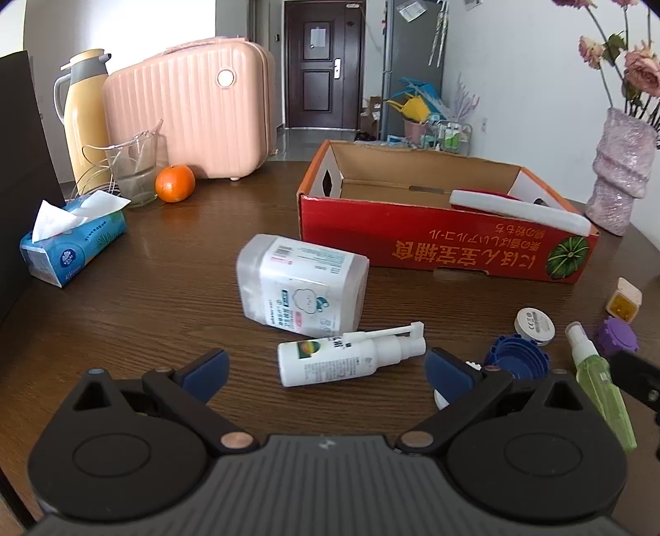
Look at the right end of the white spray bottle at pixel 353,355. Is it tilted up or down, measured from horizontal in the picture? up
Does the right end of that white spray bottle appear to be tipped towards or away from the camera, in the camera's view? away
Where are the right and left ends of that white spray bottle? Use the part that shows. 426,336 and 279,371
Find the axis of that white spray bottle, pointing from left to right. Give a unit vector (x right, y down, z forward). [0.96, -0.15, 0.24]
